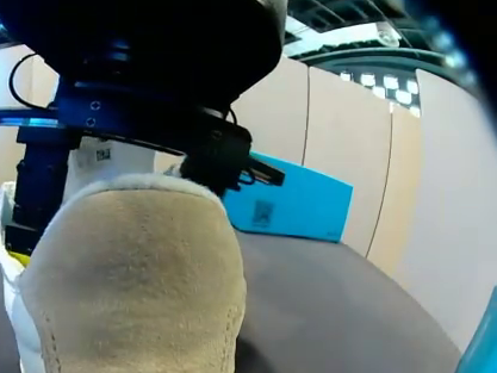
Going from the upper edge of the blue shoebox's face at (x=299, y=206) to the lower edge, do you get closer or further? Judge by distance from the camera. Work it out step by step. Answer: Normal (right, down, forward): [0.51, 0.19, -0.84]
Result: further
